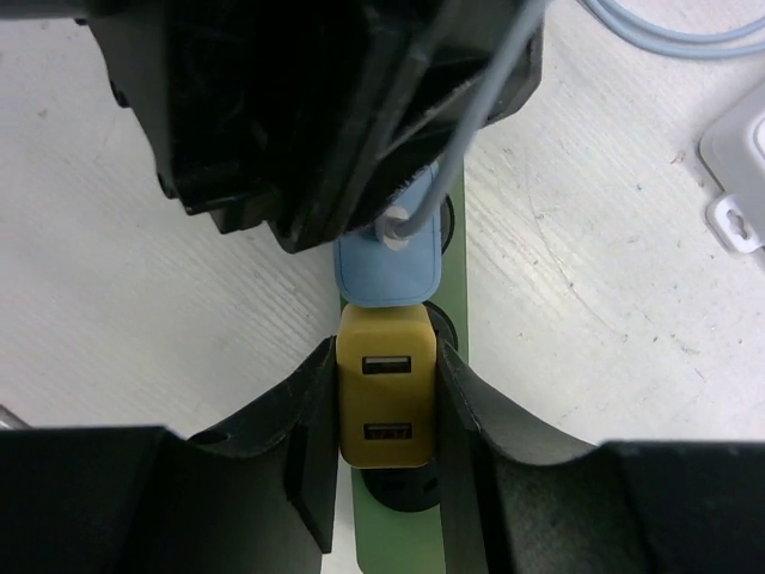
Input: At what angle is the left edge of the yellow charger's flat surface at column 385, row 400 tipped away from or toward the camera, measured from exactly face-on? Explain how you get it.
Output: Normal (right, down, forward): (0.01, 0.11, -0.99)
Result: 1 degree toward
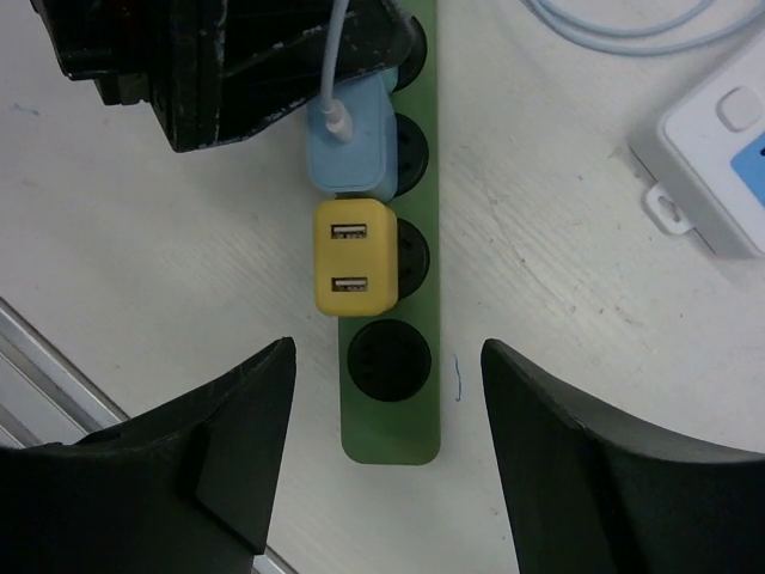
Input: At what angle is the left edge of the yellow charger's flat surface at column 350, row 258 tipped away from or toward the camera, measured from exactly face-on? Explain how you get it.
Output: Normal (right, down, forward): (-0.09, 0.05, -0.99)
Result: 9 degrees away
